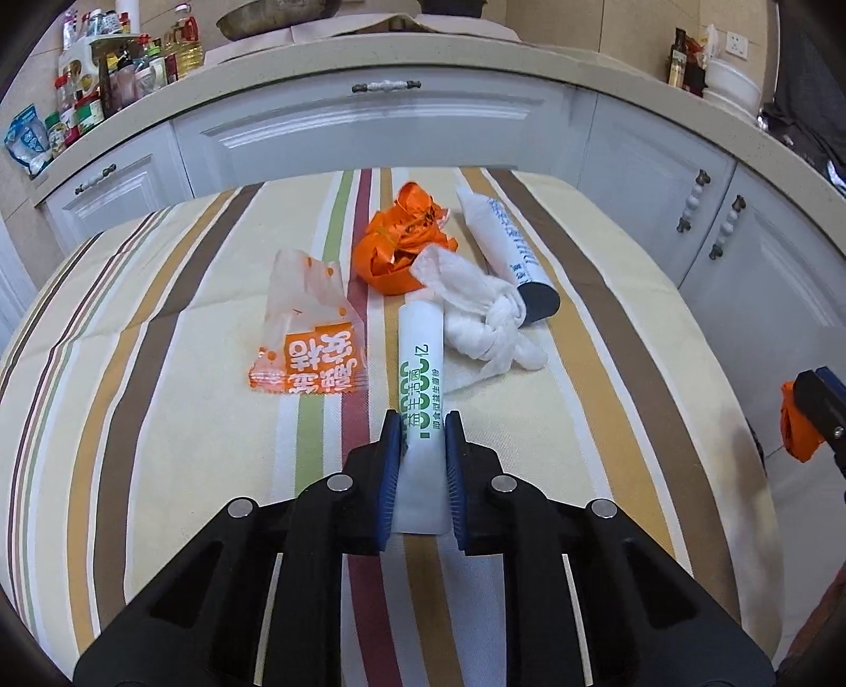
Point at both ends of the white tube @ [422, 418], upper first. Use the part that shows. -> [422, 300] and [422, 534]
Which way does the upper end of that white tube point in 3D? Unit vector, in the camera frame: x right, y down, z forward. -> [0.00, -0.86, 0.51]
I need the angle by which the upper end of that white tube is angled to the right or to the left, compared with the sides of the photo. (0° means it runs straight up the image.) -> 0 degrees.
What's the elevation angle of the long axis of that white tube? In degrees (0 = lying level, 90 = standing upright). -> 9 degrees.
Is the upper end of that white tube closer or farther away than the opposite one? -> Farther away.
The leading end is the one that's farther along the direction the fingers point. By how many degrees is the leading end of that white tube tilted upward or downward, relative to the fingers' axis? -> 44 degrees up.
